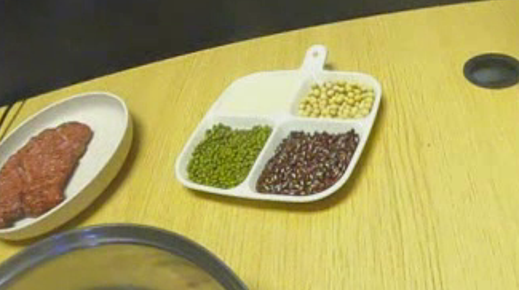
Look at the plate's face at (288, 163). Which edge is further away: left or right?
Left.
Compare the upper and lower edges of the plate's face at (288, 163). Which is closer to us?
Lower.
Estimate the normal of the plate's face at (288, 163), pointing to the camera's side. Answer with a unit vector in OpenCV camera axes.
(-0.33, -0.68, -0.65)
